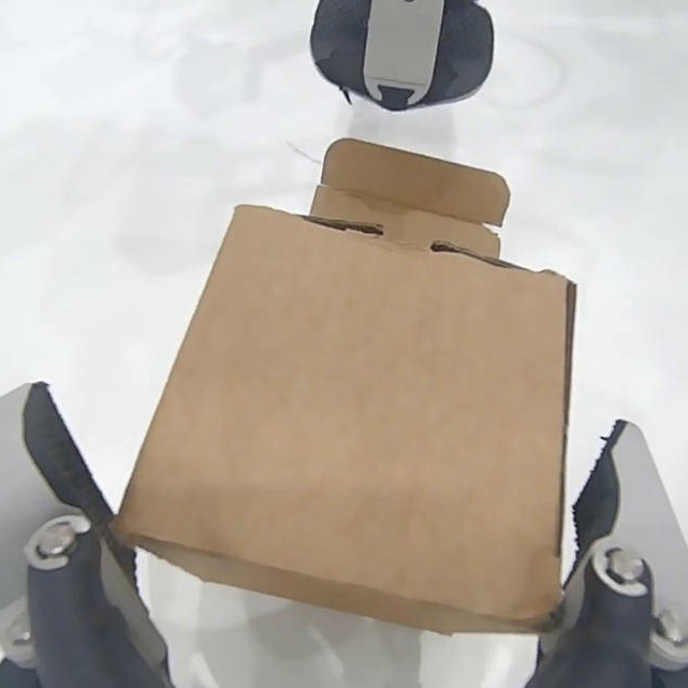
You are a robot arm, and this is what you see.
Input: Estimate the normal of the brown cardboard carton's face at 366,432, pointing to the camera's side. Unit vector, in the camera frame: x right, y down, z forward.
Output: (0.05, -0.54, -0.84)
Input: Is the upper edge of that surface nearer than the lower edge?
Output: No.
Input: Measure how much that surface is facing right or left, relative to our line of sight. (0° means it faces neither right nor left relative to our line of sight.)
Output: Right by 6 deg.
